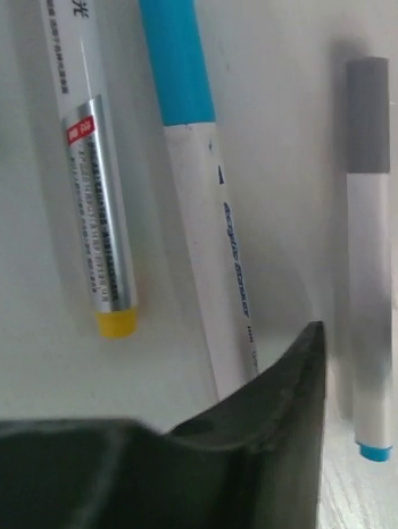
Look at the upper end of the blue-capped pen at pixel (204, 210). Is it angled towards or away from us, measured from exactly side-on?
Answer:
Towards us
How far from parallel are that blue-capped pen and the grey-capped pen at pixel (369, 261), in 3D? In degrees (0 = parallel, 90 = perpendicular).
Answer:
8°
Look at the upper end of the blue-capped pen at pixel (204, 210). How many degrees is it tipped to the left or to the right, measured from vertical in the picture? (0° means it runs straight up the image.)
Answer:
10° to the left
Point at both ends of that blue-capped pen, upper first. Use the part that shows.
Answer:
(168, 0) and (237, 394)
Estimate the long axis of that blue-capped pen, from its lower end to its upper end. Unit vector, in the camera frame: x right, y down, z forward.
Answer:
(-0.16, -0.94, -0.30)
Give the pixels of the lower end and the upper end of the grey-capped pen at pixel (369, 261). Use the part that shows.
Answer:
(373, 461) and (365, 57)
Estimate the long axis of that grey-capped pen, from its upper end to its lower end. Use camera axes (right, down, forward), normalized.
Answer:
(0.09, 0.98, 0.19)
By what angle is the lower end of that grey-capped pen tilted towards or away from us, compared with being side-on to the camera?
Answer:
14° away from us
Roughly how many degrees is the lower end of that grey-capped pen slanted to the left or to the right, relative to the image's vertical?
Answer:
1° to the right
